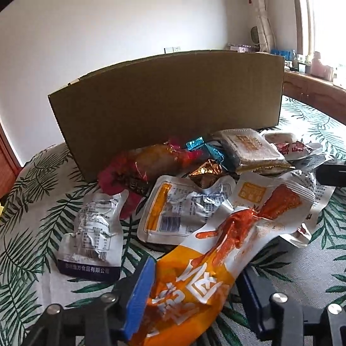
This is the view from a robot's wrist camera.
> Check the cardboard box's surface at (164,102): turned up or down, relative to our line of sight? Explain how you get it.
Normal (right, down, forward): x=0.34, y=0.55, z=-0.76
Result: Down
